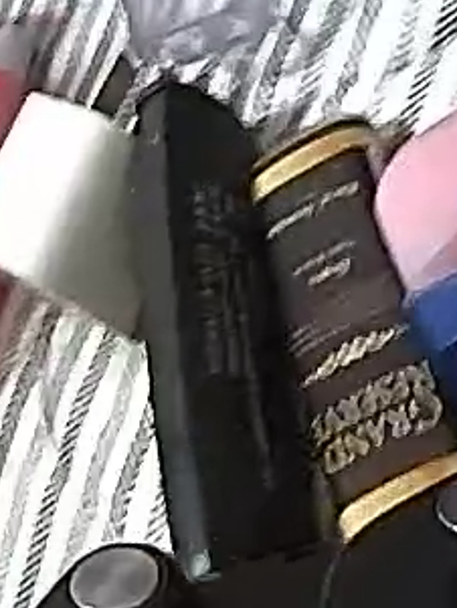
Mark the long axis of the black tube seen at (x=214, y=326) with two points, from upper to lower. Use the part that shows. (x=191, y=81) and (x=256, y=569)
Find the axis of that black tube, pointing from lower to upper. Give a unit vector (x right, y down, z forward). x=-0.09, y=-0.86, z=0.51
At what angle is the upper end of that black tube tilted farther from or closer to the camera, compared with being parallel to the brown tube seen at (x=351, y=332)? 3° closer.
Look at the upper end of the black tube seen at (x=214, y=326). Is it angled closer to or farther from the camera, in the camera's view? Farther.
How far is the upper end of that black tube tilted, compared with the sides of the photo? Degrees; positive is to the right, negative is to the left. -8
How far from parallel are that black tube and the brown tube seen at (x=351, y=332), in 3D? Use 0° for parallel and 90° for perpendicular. 4°.
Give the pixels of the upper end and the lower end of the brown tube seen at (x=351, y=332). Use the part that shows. (x=306, y=128) and (x=408, y=532)
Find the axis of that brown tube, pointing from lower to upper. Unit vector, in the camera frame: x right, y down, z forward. x=-0.12, y=-0.83, z=0.55
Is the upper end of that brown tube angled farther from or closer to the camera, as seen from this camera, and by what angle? 32° farther.
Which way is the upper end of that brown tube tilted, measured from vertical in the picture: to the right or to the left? Left.
